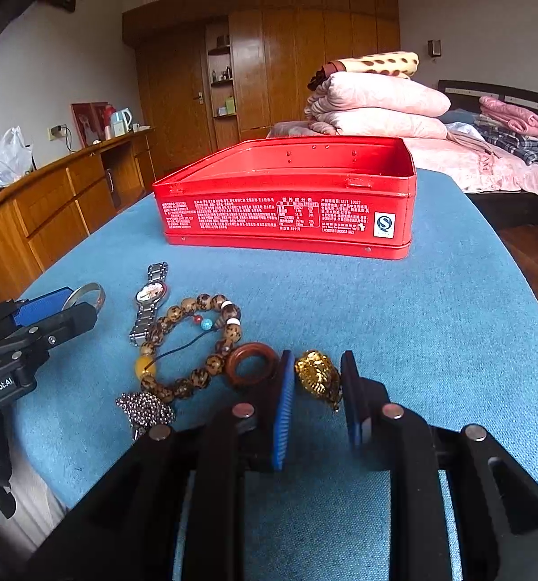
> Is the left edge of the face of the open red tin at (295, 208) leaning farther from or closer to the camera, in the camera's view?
Farther
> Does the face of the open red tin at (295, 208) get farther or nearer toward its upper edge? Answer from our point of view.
Nearer
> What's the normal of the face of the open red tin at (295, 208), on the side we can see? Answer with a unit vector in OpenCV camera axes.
x=-0.37, y=0.61, z=-0.71
